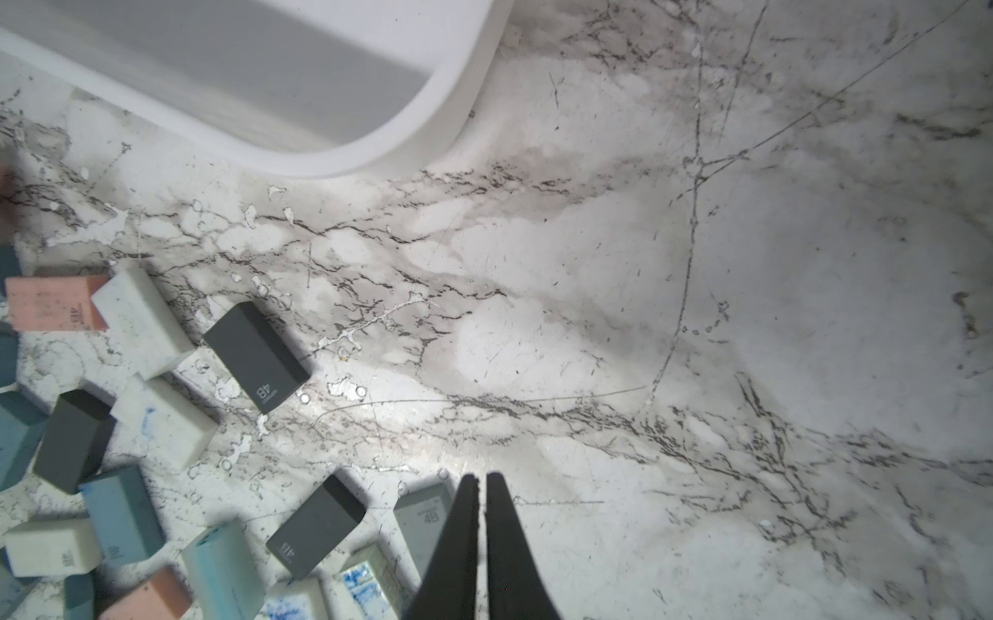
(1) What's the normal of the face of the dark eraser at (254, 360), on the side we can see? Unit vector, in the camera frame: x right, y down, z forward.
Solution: (-0.03, 0.12, -0.99)
